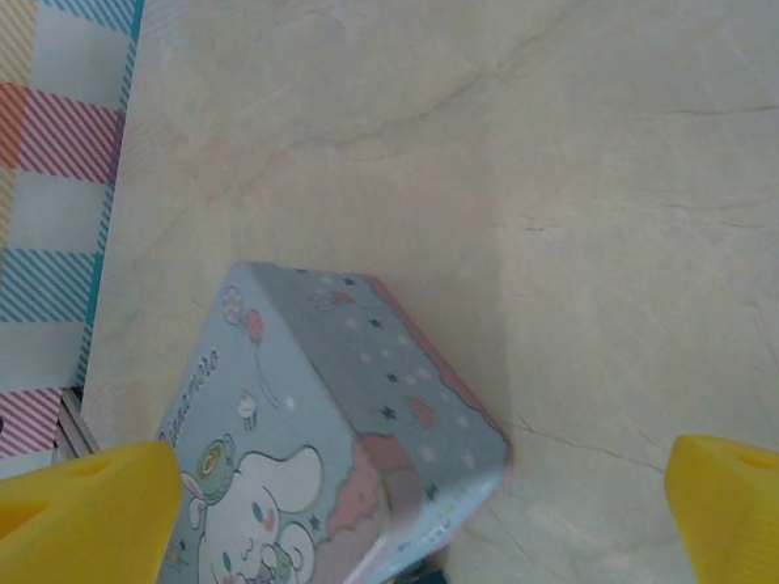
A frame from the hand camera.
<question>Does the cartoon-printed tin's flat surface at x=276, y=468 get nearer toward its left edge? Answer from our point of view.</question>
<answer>No</answer>
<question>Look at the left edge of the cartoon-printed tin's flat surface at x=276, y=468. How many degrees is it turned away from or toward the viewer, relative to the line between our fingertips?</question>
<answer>40° away</answer>
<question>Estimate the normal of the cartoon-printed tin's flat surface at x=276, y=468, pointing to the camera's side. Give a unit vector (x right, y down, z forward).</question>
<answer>(-0.68, -0.02, -0.73)</answer>
